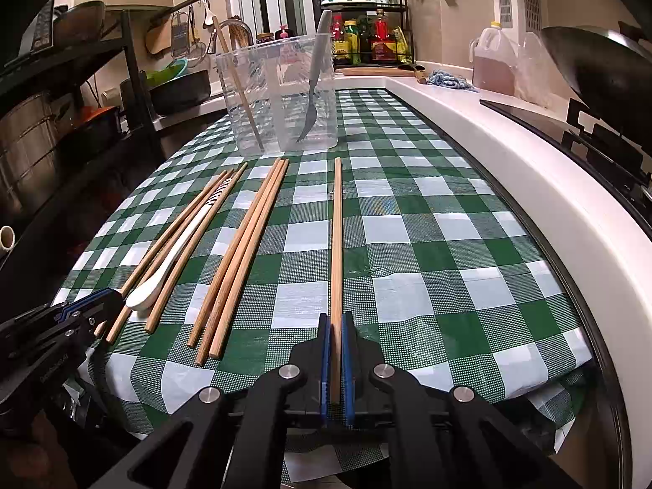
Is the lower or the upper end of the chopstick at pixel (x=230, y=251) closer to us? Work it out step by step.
Ends: upper (x=280, y=158); lower (x=191, y=347)
Axis, lower to upper (right, down, forward): [0.09, -0.67, 0.74]
Result: lower
